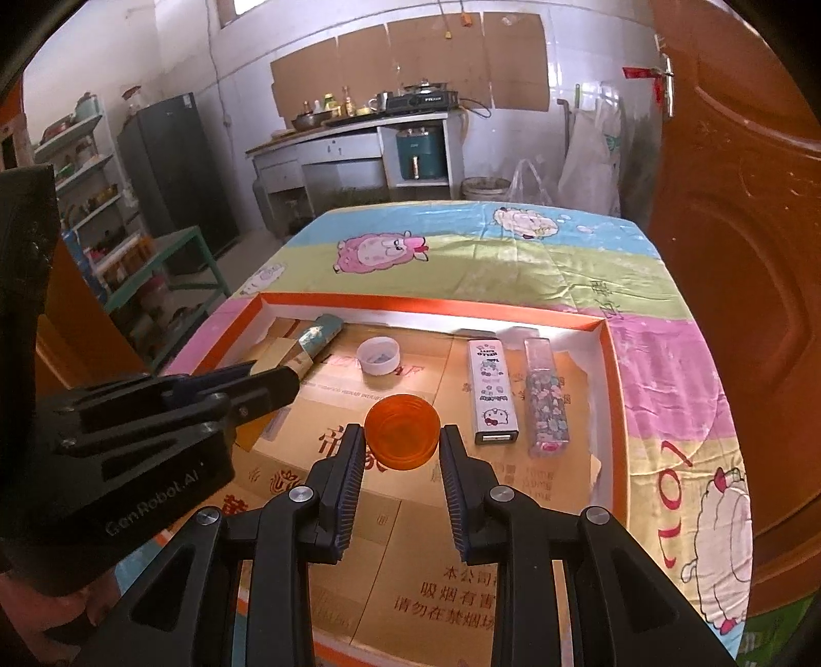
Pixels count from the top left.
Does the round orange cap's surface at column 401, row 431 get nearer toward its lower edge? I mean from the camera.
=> yes
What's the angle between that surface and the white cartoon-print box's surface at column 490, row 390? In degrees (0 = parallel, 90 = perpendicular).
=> 21 degrees
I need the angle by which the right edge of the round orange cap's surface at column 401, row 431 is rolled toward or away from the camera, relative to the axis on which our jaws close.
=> toward the camera by 9 degrees
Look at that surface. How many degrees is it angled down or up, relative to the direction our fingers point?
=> up by 41 degrees
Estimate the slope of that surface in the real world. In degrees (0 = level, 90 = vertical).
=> 18 degrees
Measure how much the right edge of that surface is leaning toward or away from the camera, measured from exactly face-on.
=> toward the camera by 9 degrees
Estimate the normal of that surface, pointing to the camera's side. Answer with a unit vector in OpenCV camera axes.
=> x=-0.13, y=-0.49, z=-0.86
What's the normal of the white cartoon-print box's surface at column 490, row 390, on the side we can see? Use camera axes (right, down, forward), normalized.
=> x=-0.10, y=-0.76, z=-0.64
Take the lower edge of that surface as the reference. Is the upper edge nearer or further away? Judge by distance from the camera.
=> further away
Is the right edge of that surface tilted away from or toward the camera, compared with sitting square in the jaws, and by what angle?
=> toward the camera by 6 degrees
